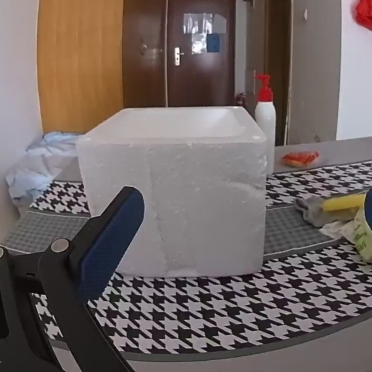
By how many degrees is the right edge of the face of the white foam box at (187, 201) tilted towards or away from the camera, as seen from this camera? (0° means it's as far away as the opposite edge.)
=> 3 deg towards
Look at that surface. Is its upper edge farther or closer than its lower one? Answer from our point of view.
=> Closer
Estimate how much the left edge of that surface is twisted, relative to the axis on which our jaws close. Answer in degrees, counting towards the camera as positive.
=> 10
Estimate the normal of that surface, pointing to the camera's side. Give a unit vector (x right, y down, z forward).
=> (-0.05, 0.45, -0.89)
